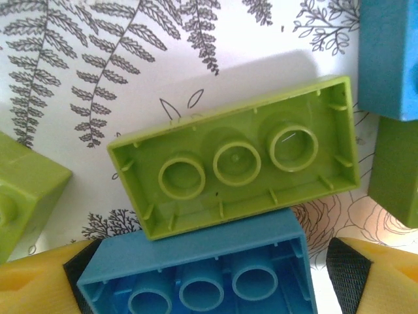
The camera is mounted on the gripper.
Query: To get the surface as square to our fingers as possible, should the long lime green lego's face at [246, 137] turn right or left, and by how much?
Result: turn it 1° left
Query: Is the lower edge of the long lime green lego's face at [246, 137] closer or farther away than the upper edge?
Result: farther away
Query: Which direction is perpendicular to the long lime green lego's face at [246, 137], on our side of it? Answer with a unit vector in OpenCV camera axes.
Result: x=0.00, y=0.32, z=-0.95
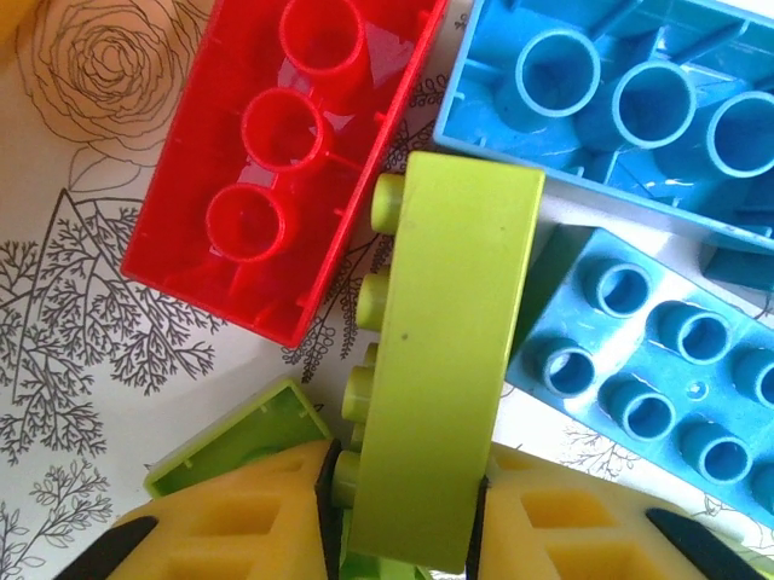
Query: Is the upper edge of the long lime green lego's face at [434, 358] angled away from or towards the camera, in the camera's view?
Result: towards the camera
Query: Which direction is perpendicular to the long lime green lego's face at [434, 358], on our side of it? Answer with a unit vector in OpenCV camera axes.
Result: x=-0.05, y=0.17, z=-0.98
